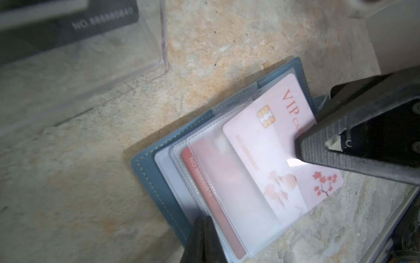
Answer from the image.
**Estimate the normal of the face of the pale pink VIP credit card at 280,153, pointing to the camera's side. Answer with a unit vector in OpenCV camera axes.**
x=0.26, y=0.03, z=-0.97

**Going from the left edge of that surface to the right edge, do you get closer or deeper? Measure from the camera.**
deeper

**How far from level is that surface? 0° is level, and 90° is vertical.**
12°

